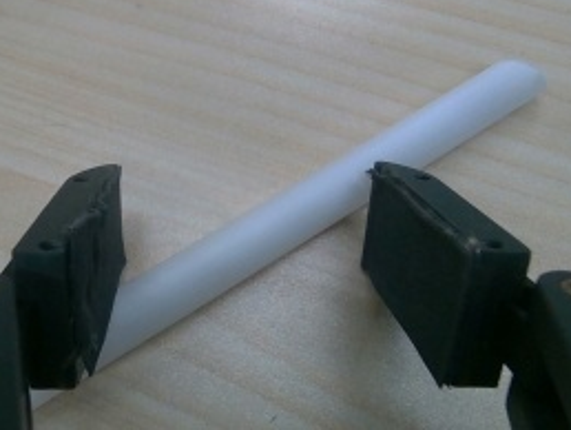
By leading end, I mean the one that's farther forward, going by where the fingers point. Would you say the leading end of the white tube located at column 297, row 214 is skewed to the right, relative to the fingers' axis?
yep
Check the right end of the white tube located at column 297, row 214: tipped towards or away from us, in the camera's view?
away from us
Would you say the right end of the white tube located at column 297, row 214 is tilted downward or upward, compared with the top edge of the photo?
upward
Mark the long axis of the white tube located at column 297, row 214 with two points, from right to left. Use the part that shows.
column 532, row 65 and column 87, row 345
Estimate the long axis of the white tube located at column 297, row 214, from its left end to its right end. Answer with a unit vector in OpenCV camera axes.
x=0.80, y=-0.51, z=0.31
